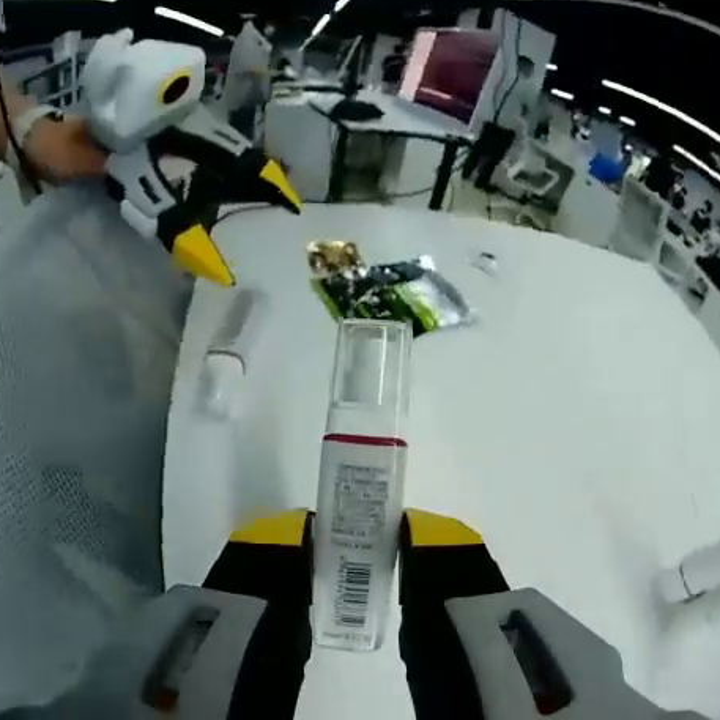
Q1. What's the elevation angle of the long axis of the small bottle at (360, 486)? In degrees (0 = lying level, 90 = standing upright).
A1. 27 deg

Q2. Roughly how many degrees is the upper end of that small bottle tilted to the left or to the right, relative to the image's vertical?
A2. To the right by 6 deg

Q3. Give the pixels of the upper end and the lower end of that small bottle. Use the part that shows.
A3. (375, 320) and (343, 649)

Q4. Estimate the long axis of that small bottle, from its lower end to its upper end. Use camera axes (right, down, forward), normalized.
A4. (0.09, -0.97, 0.24)

